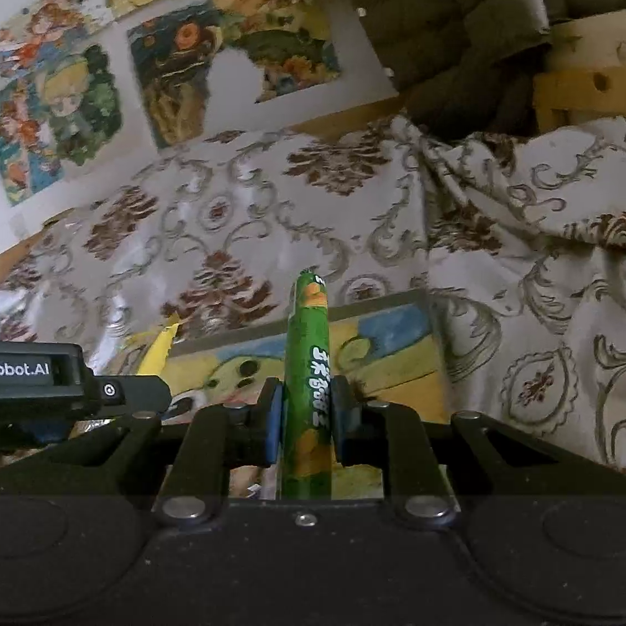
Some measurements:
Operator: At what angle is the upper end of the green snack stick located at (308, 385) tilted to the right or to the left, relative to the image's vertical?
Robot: 1° right
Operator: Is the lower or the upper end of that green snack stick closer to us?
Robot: lower
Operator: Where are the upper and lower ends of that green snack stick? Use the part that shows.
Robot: (310, 271) and (305, 498)
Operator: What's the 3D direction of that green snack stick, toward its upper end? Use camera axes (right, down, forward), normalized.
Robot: x=0.01, y=-0.68, z=0.73
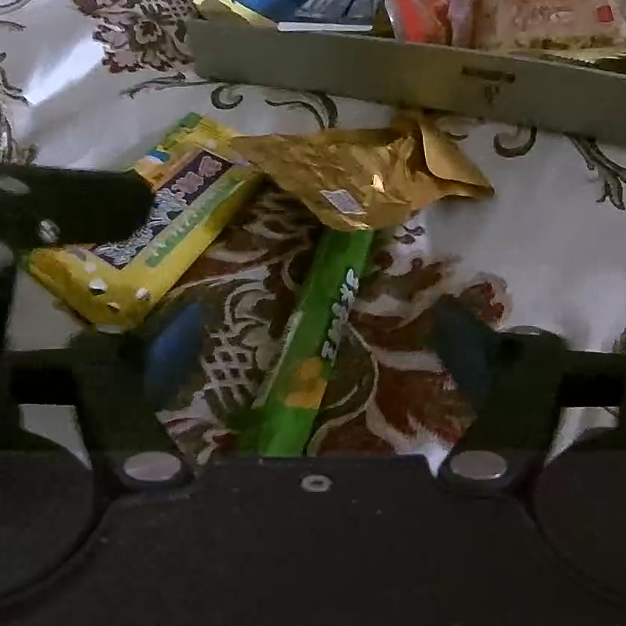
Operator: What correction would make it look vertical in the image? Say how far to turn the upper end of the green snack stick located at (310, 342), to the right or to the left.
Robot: turn it 19° left
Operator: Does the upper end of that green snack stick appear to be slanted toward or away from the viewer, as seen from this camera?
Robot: away
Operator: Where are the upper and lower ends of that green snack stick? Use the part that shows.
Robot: (351, 223) and (268, 460)
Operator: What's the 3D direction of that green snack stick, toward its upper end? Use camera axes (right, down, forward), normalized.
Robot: x=0.27, y=-0.77, z=0.57
